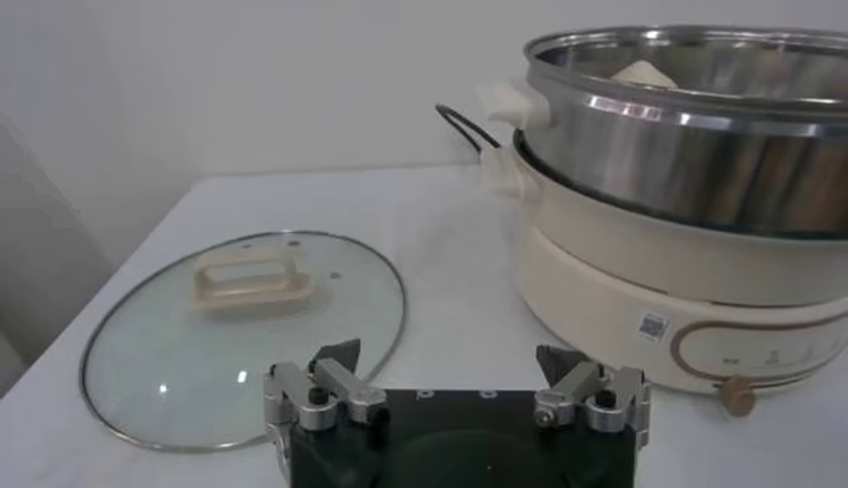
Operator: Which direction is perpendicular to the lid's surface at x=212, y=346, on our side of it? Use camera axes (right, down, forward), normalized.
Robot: x=0.00, y=-0.85, z=-0.53
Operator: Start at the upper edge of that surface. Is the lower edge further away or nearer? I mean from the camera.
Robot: nearer
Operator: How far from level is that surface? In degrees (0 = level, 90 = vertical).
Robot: 0 deg
